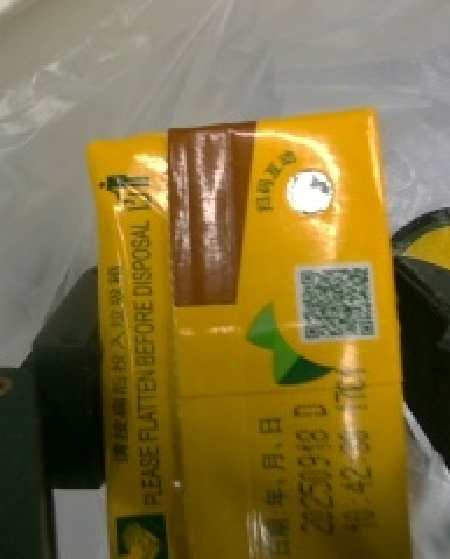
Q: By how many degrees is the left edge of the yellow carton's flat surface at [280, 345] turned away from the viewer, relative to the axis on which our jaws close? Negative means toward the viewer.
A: 4
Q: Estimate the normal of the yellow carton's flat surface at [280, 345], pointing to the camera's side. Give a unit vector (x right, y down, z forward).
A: [-0.07, -0.12, -0.99]
